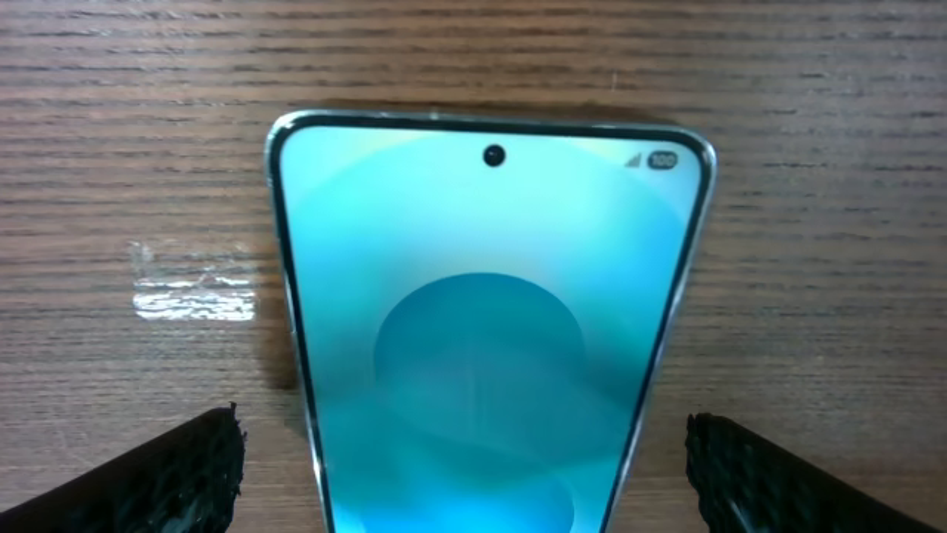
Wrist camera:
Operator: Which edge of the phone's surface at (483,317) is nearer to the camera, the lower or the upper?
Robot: Upper.
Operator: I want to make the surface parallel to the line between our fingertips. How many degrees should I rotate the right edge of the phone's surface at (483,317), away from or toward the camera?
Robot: Turn it toward the camera by 3°.
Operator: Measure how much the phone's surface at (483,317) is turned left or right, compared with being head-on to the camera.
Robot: Right by 4°.
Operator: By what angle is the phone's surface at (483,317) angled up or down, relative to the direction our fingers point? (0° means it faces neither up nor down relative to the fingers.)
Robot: Down by 2°.
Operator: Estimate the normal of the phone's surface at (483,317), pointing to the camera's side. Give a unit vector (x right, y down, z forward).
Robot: x=0.04, y=0.47, z=-0.88
